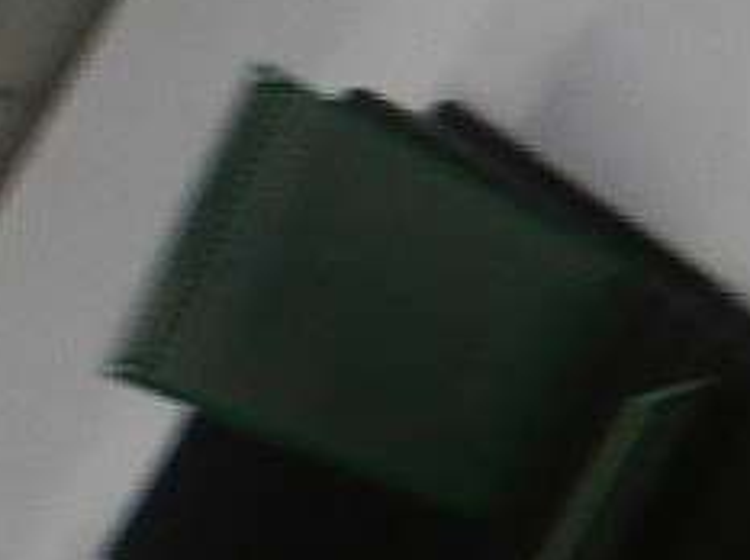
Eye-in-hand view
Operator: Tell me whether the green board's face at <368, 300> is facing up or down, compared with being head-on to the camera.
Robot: Down
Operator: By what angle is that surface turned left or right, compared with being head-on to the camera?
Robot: Right by 21°
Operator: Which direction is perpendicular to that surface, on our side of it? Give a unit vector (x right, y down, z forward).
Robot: x=0.34, y=0.30, z=-0.89
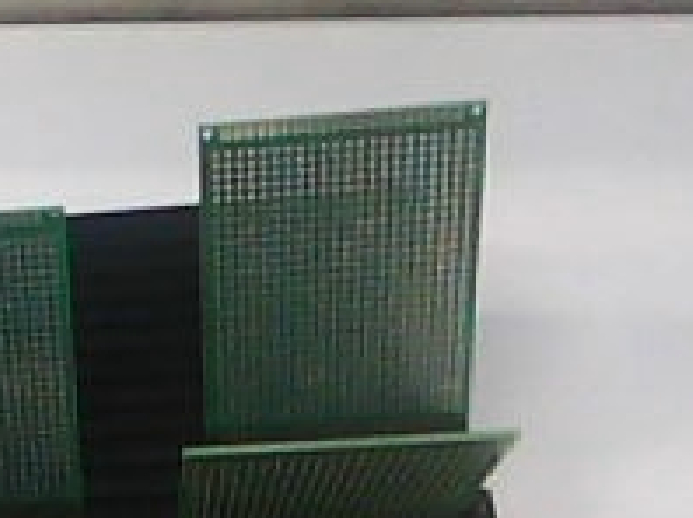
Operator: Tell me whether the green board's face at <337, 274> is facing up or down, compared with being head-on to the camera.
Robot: Down
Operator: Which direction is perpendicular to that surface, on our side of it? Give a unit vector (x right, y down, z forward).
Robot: x=0.16, y=0.40, z=-0.90
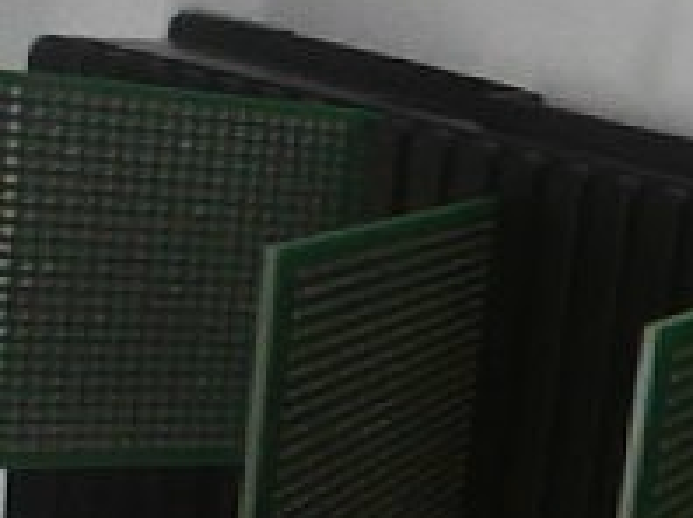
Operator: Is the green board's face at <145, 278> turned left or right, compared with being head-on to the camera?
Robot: Right
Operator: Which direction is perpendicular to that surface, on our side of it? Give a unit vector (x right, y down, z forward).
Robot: x=0.34, y=0.18, z=-0.92
